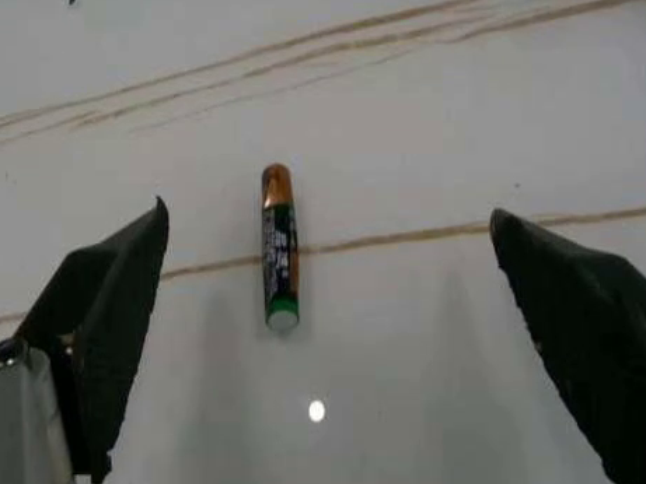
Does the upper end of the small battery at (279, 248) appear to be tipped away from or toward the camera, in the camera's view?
Away.
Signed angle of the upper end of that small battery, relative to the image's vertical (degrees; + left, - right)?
2
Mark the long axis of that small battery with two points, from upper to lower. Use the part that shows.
(276, 164) and (282, 333)
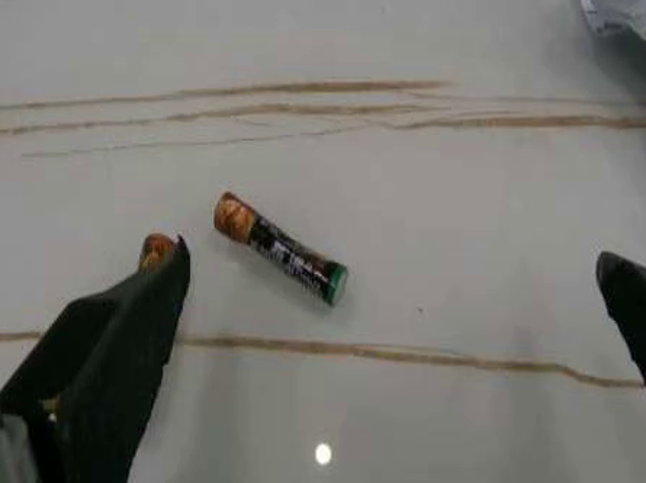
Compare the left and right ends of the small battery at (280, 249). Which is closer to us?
Right.
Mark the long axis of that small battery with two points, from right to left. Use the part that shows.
(343, 291) and (216, 206)
